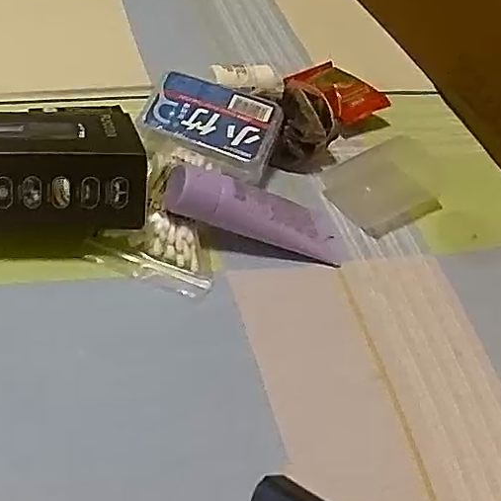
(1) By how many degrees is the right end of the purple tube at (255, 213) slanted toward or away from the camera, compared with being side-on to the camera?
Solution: 31° away
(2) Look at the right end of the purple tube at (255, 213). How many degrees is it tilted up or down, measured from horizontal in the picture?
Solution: 21° down
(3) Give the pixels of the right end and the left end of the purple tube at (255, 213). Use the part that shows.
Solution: (343, 248) and (167, 180)
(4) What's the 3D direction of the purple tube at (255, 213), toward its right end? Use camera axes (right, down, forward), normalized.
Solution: (0.81, 0.28, 0.51)
